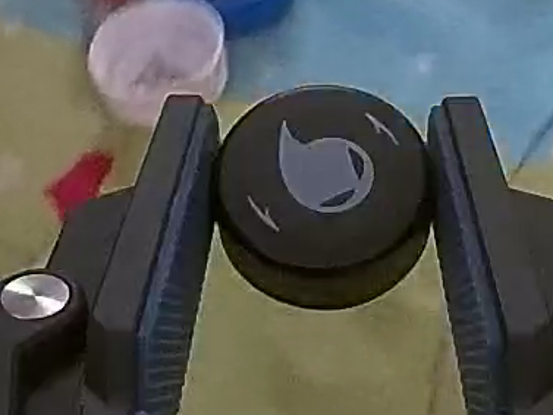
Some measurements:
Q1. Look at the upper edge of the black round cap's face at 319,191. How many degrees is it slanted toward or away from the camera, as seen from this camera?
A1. Away by 19 degrees

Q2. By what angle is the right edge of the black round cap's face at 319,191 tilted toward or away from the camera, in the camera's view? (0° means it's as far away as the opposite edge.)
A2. Toward by 1 degree

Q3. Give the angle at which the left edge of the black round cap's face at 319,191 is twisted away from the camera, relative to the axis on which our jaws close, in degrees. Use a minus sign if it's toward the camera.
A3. 0

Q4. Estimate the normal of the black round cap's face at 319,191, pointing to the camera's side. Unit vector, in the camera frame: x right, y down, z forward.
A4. x=-0.05, y=-0.31, z=-0.95

